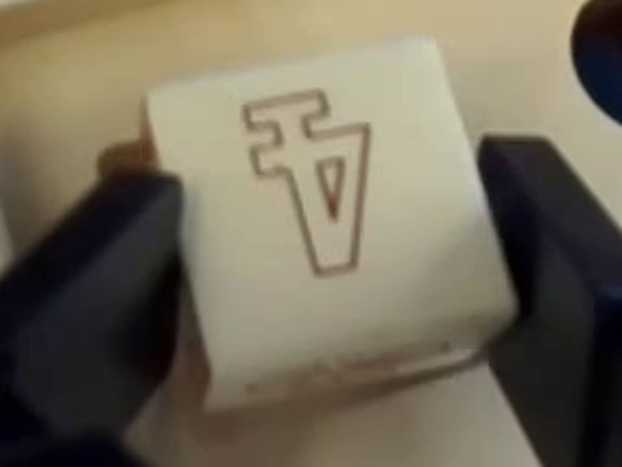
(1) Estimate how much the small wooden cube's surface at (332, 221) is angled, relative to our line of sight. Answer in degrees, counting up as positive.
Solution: 7
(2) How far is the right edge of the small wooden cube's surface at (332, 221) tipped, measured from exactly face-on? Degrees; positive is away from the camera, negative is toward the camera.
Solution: 7
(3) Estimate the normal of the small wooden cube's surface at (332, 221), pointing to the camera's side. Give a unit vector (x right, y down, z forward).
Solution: x=0.11, y=-0.12, z=-0.99
